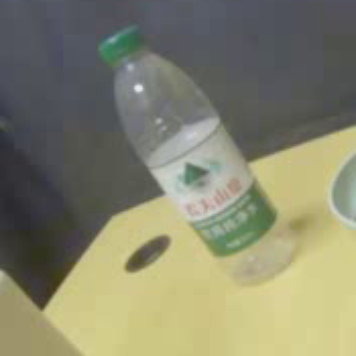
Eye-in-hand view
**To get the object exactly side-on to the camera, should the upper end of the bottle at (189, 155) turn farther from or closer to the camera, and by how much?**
turn it farther from the camera by 7°

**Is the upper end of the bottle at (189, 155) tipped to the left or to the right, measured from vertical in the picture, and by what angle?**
left by 33°

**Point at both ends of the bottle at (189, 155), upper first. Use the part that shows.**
(115, 34) and (273, 274)

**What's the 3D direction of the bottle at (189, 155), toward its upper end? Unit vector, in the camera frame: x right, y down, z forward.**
x=-0.53, y=-0.84, z=-0.13

